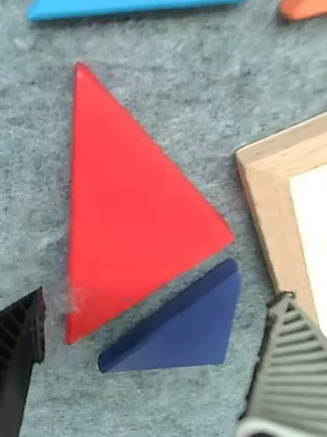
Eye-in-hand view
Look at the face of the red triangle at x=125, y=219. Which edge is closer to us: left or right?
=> The left edge.
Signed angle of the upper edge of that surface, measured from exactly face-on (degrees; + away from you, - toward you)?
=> -36
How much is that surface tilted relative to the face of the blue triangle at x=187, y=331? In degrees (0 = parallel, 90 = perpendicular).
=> 1°.
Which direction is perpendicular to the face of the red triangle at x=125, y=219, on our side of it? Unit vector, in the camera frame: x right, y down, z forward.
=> x=0.18, y=0.58, z=-0.79
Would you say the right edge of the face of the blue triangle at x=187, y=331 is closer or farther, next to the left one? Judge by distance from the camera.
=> Farther.
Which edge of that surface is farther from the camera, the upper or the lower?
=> The lower edge.
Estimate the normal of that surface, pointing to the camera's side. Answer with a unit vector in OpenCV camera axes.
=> x=0.20, y=0.56, z=-0.80
